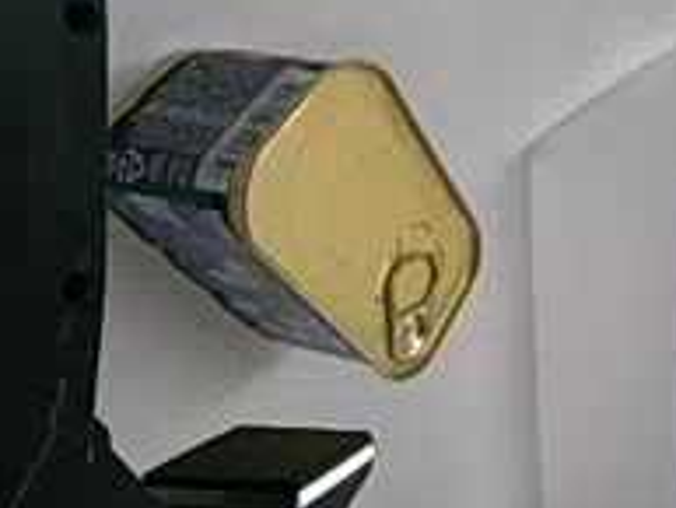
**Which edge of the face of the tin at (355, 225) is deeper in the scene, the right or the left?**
The right edge.

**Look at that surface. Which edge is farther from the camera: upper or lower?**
The lower edge.

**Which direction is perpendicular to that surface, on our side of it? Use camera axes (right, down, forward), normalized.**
(0.75, 0.21, -0.63)

